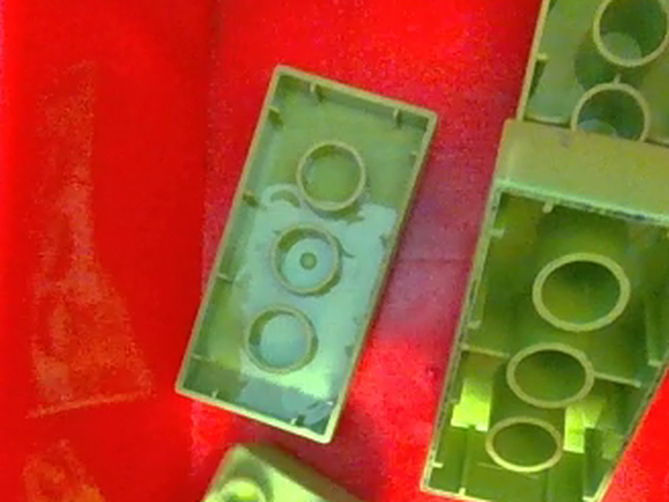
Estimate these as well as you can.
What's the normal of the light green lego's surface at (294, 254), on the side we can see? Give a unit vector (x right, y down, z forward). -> (-0.07, -0.13, -0.99)
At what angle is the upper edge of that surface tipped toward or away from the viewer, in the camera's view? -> away by 7 degrees
